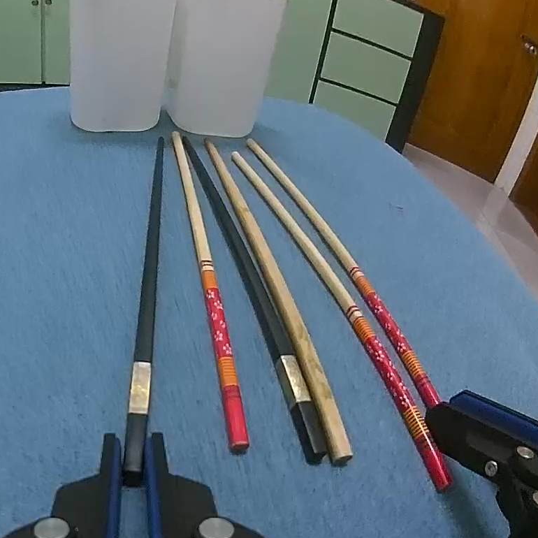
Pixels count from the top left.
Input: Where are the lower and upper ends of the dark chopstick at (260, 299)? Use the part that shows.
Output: (319, 462) and (186, 143)
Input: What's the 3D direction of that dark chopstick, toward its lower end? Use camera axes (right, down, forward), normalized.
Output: x=0.31, y=0.64, z=-0.70
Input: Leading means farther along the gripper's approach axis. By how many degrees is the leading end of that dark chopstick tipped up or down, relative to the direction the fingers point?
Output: Up by 34 degrees
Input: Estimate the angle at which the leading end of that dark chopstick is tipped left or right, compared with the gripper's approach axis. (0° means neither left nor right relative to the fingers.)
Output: Left by 6 degrees
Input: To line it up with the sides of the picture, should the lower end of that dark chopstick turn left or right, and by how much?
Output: Turn it left by 23 degrees
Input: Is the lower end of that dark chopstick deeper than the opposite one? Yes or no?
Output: No
